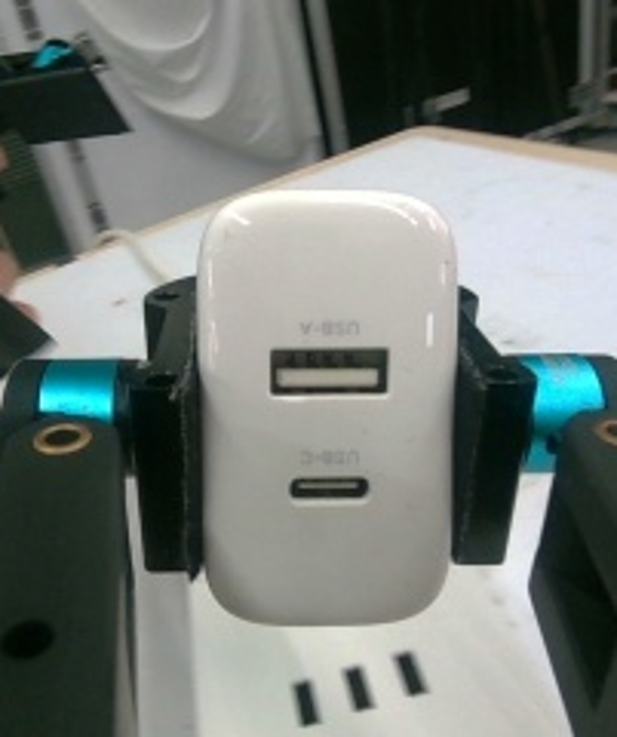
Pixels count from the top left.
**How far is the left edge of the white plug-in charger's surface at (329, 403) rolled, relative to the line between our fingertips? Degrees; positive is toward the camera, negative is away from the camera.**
-2

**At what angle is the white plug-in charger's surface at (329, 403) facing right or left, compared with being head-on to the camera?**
Right by 5 degrees

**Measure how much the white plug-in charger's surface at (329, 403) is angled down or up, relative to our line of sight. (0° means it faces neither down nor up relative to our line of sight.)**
Down by 10 degrees

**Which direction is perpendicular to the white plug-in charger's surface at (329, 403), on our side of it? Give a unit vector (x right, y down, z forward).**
x=0.05, y=0.12, z=-0.99

